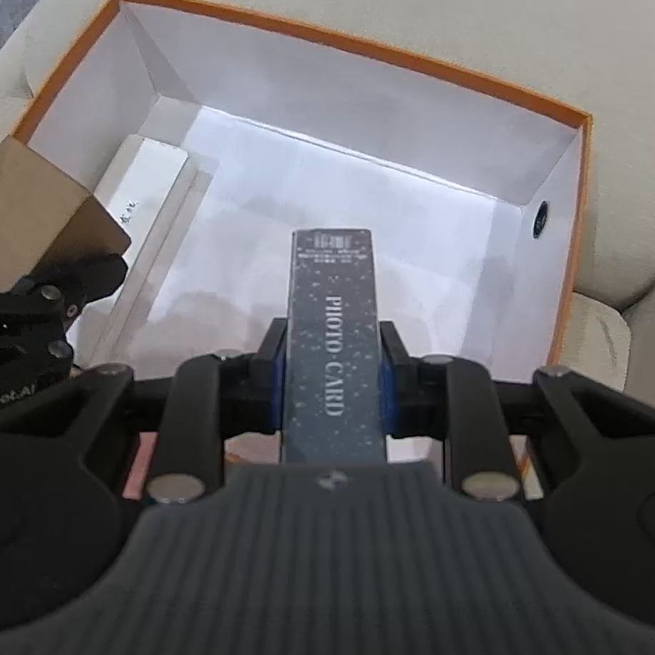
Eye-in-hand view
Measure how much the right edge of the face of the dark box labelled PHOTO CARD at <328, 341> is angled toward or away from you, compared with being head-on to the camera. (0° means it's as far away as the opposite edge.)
toward me by 1 deg
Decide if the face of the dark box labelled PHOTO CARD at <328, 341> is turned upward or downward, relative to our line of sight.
upward
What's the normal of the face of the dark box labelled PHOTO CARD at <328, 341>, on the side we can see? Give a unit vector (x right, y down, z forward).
x=-0.02, y=-0.59, z=-0.81
